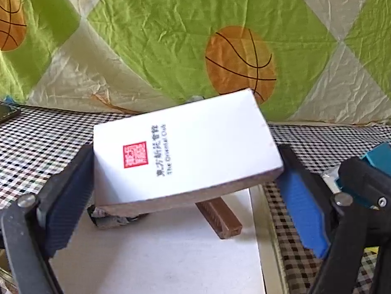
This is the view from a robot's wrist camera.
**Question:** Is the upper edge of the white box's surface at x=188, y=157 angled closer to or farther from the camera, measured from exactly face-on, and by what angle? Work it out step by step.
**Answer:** Normal (right, down, forward): [-0.14, -0.38, -0.92]
Result: farther by 20 degrees

